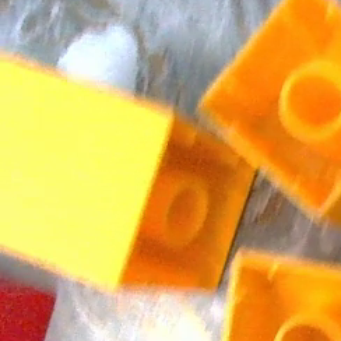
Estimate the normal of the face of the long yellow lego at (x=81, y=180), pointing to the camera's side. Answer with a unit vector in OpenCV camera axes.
(-0.53, -0.21, -0.82)
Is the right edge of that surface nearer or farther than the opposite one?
nearer
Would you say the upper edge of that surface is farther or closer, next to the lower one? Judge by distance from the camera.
farther
